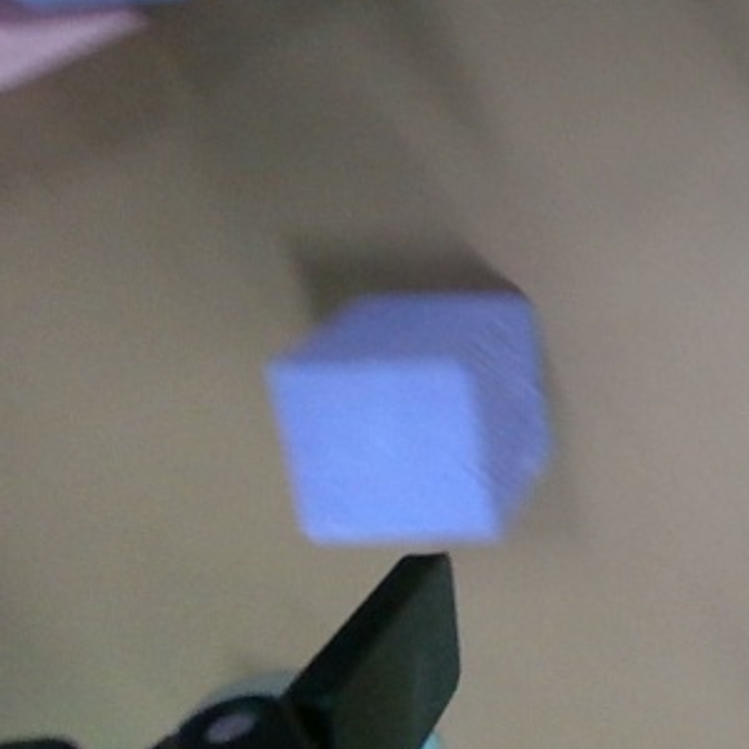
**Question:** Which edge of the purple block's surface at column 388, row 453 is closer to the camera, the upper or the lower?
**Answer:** the upper edge

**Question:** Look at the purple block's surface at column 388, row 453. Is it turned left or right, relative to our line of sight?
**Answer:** left

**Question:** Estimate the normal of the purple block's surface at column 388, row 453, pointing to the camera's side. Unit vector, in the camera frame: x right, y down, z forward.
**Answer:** x=-0.40, y=0.39, z=-0.83

